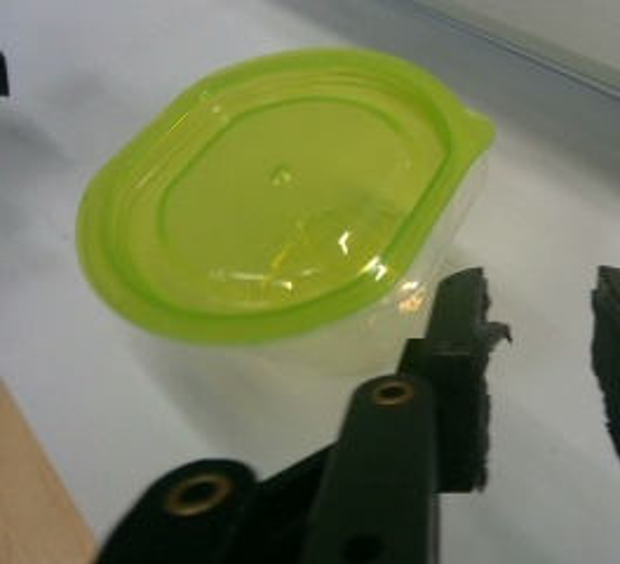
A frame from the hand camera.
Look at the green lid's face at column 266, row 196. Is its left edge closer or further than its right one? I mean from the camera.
Further

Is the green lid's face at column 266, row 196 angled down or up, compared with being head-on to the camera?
Up

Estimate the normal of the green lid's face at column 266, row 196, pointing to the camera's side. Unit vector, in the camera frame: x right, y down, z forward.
(-0.38, -0.49, -0.79)

